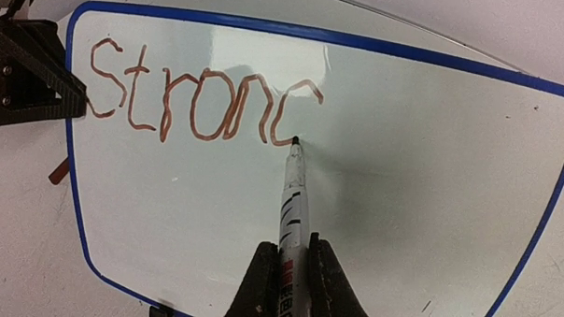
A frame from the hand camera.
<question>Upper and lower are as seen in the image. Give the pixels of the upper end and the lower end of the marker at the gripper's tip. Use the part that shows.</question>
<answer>(294, 136) and (293, 316)</answer>
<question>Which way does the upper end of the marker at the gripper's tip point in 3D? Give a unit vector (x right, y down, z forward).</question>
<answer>[0.03, -0.54, 0.84]</answer>
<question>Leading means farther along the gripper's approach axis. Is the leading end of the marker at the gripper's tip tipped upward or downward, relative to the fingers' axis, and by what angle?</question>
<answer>downward by 5°</answer>
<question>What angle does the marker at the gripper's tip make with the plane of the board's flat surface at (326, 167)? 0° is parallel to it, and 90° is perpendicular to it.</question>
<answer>79°</answer>
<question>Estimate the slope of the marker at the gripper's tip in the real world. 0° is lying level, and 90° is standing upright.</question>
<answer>24°</answer>
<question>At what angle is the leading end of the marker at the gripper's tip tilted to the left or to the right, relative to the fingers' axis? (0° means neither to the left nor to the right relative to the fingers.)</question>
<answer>to the right by 1°</answer>
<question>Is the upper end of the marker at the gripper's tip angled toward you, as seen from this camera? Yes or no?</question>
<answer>no</answer>
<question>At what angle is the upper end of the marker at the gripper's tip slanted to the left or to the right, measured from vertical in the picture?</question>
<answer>0°</answer>
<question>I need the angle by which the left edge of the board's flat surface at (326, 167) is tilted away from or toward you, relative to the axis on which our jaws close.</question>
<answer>away from me by 9°</answer>
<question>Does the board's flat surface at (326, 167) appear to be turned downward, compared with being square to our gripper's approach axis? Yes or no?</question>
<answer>no</answer>
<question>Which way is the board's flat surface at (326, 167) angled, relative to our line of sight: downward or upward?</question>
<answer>downward</answer>
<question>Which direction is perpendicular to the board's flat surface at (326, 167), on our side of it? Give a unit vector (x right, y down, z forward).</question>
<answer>[-0.18, 0.42, -0.89]</answer>
